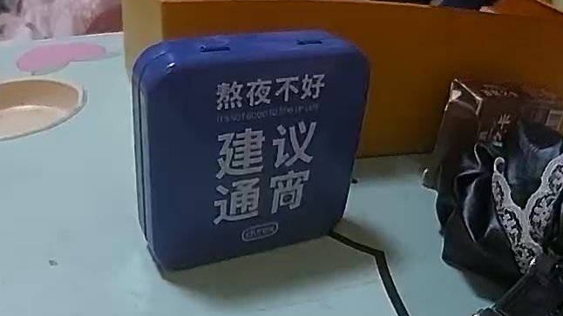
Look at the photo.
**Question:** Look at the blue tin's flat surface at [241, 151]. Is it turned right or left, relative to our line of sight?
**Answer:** right

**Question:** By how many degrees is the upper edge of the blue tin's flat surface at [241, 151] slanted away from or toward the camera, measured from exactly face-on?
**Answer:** toward by 31 degrees

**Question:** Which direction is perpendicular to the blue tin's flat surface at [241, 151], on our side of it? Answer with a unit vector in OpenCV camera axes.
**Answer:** [0.47, 0.48, -0.74]

